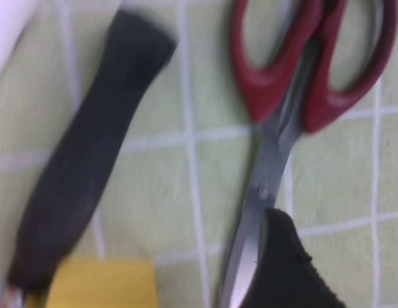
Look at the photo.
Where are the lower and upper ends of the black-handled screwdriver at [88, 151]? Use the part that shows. [19, 291] and [150, 21]
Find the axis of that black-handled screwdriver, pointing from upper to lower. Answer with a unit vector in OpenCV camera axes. x=-0.45, y=0.89, z=0.05
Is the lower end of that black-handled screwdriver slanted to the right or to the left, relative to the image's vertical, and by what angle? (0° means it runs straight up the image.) Left by 26 degrees.
